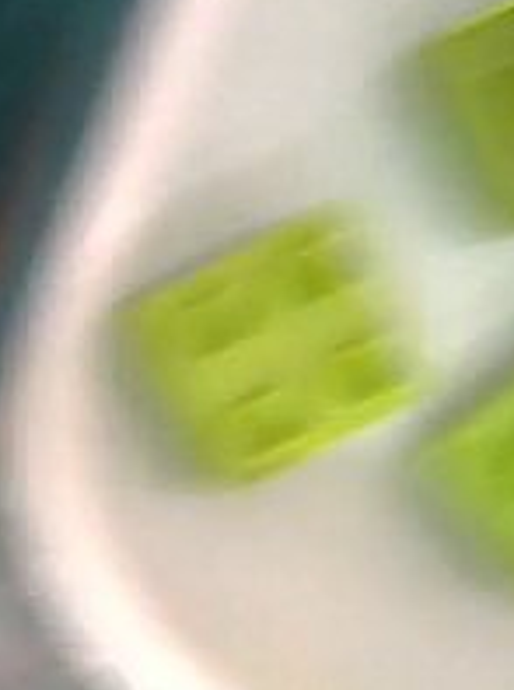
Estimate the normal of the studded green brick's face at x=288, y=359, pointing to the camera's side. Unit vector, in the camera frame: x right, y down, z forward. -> [0.41, 0.00, -0.91]
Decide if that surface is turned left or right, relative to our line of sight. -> right
